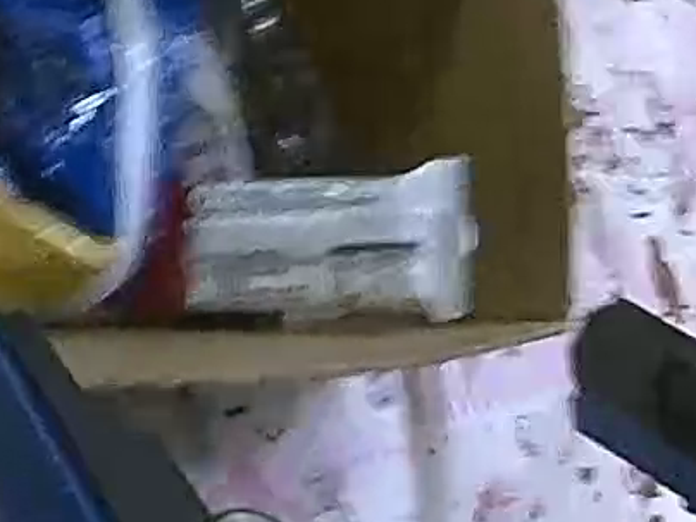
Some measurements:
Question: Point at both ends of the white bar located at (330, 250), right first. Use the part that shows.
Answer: (477, 248) and (180, 249)

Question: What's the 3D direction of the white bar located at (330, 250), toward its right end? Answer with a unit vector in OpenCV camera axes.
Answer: x=1.00, y=0.02, z=0.10

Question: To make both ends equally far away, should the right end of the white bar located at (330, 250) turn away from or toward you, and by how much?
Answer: Turn it 5° toward me

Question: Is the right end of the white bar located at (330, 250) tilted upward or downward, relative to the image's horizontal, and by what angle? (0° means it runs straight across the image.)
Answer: 0°

